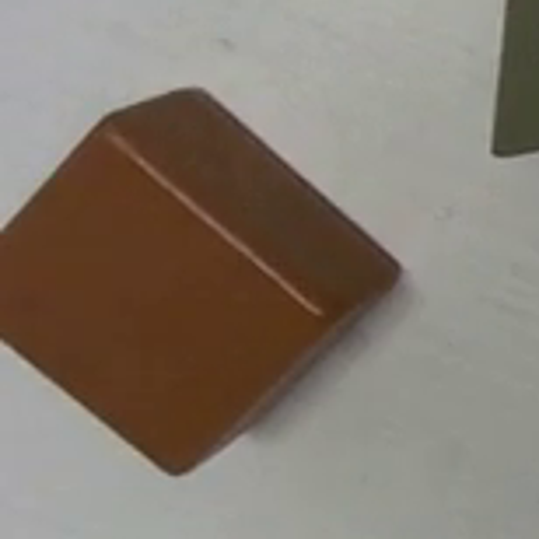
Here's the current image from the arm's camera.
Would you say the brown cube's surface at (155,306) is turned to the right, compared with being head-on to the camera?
No.
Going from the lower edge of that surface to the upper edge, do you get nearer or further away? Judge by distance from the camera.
Nearer.
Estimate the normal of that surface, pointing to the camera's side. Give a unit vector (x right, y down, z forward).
[-0.50, 0.35, -0.79]
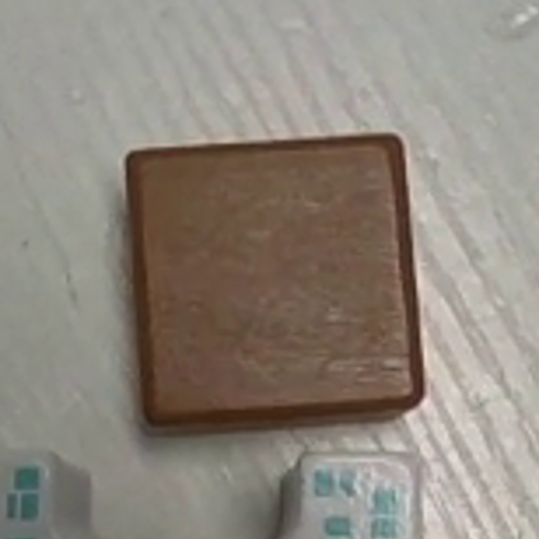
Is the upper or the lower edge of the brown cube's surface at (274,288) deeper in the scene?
Upper.
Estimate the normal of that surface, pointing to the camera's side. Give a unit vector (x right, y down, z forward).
[0.01, -0.20, -0.98]
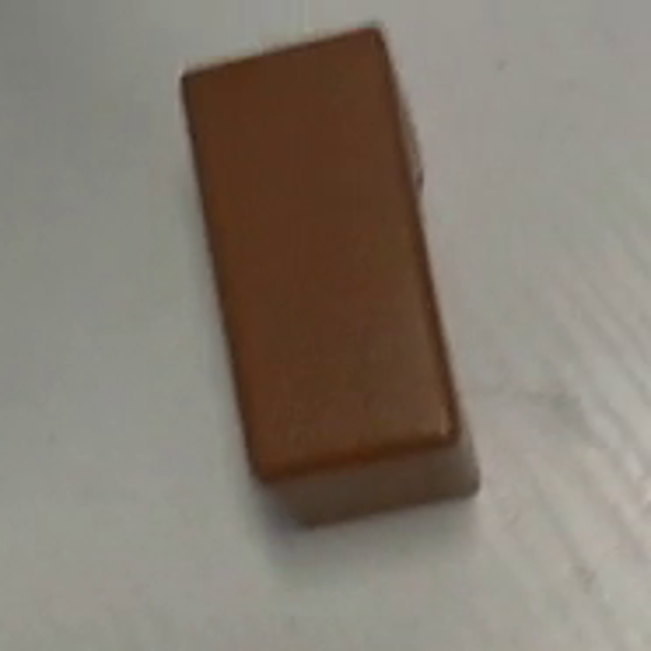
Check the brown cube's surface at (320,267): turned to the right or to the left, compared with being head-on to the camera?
Left.
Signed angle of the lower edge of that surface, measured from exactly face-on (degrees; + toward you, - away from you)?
22
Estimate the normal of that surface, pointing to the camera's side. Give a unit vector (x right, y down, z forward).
[-0.21, -0.34, -0.92]
